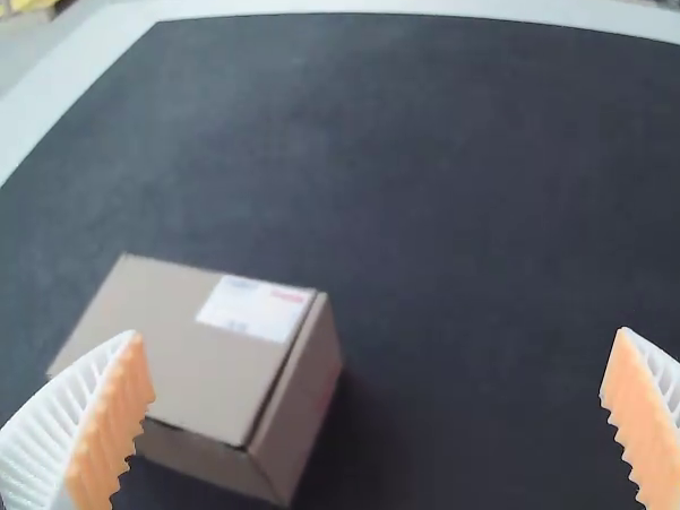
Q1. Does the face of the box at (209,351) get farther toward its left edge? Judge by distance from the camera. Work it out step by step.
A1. Normal (right, down, forward): x=-0.14, y=-0.68, z=-0.72
Result: yes

